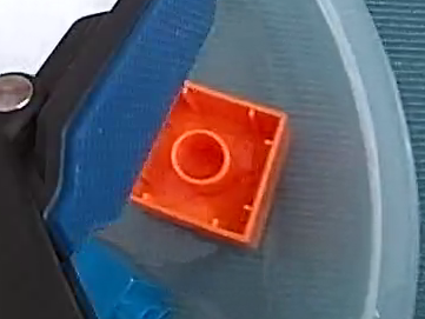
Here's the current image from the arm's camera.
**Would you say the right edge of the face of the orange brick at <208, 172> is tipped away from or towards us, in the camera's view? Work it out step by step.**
Normal (right, down, forward): (-0.15, -0.27, -0.95)
Result: towards

